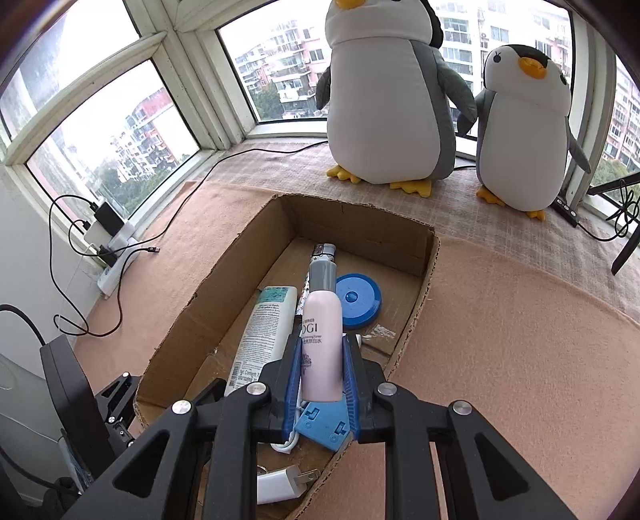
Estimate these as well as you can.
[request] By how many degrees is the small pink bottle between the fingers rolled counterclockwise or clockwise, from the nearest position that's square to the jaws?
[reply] CW by 3 degrees.
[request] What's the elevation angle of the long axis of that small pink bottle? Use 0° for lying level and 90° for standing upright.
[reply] 11 degrees.
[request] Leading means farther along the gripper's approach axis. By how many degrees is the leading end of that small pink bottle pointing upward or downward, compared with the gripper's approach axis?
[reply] Up by 54 degrees.
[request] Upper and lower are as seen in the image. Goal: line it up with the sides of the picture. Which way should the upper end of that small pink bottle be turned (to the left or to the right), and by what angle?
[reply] Turn it left by 2 degrees.
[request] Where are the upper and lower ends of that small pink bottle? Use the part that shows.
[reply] 324,290 and 320,401
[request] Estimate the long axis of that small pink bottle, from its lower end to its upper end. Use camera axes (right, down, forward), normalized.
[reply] [0.04, -0.90, 0.43]
